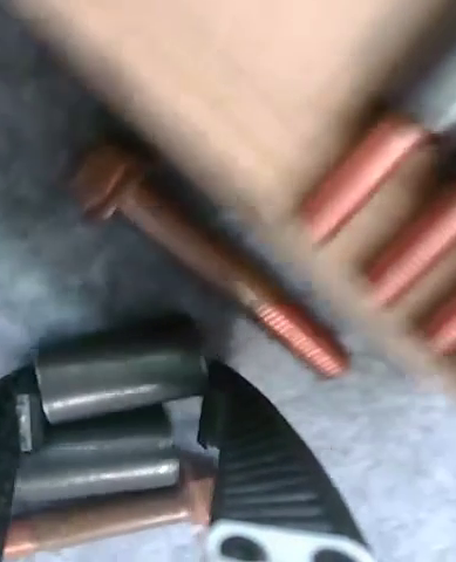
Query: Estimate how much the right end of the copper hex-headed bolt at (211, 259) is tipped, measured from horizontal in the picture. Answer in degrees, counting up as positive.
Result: -39
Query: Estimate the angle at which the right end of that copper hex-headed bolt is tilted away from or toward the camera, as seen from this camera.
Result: Away from the camera by 26 degrees.
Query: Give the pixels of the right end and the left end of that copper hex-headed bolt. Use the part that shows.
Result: (347, 367) and (86, 159)
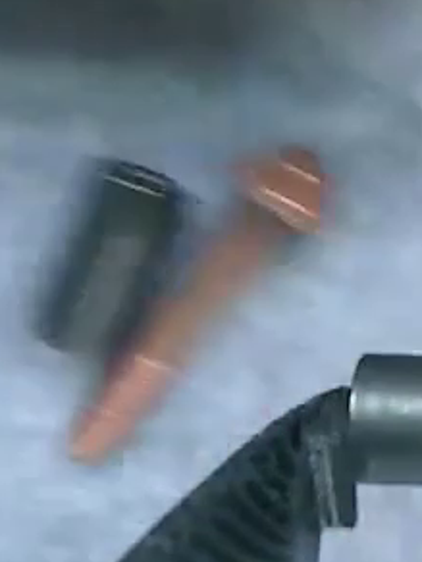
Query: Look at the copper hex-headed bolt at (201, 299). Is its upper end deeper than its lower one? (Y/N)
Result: N
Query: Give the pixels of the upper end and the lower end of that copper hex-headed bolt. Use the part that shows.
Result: (314, 155) and (75, 458)
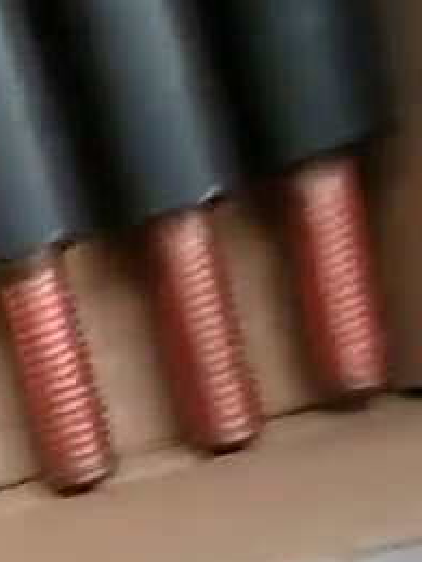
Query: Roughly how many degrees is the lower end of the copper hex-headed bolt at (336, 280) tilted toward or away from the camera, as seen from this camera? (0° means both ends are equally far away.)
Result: Away from the camera by 2 degrees.
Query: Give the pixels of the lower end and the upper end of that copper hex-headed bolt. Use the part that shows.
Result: (356, 399) and (314, 160)
